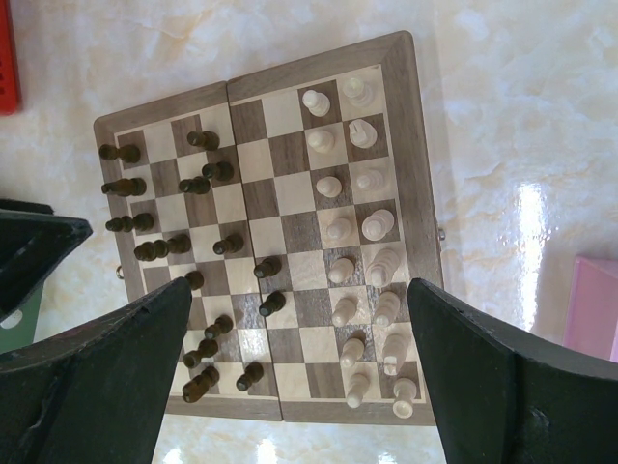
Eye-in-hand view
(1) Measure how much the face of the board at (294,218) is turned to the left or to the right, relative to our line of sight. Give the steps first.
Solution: Normal (right, down, forward): x=-0.30, y=0.13, z=-0.94
Result: left by 20°
